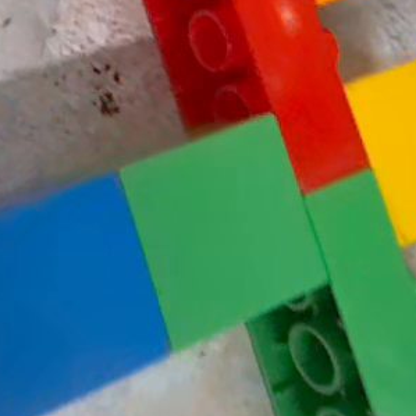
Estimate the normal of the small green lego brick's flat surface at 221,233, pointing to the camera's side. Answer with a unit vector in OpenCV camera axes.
[0.59, -0.03, -0.80]
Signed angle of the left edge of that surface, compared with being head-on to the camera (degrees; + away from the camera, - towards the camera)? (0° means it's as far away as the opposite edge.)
-37
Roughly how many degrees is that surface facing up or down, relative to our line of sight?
up by 1 degree
